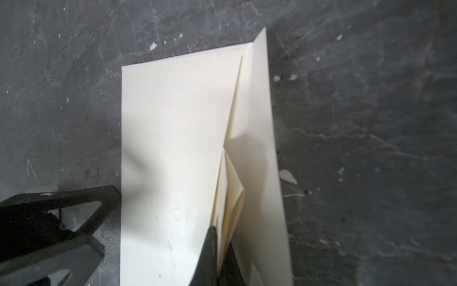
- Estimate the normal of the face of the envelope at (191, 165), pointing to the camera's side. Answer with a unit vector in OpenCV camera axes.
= [-0.39, 0.04, -0.92]
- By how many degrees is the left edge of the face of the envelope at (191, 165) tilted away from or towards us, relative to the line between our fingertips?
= away from us by 27 degrees
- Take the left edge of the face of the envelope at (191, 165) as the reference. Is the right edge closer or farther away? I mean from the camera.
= closer
